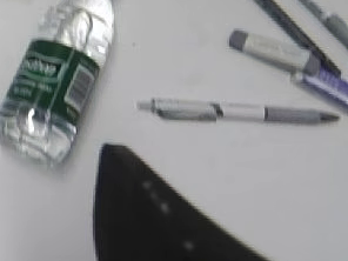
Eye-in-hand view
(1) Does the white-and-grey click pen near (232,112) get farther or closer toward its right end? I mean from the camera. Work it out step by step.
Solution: Ends: right (339,118); left (138,107)
Axis, left to right (right, down, forward): (0.98, 0.03, 0.20)
Result: farther
